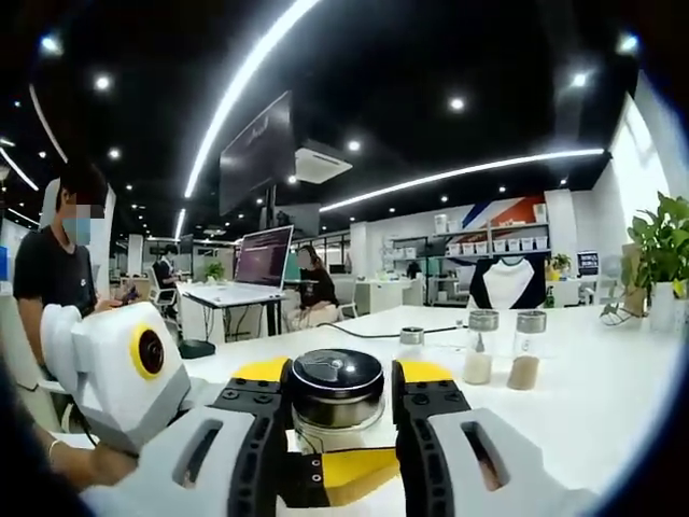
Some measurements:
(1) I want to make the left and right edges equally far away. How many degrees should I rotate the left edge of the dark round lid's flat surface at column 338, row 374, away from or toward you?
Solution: turn it away from me by 1°
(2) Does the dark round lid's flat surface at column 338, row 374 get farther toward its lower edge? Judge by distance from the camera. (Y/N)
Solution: N
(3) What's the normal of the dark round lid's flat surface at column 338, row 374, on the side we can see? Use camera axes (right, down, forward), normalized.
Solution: [0.02, -0.99, -0.15]
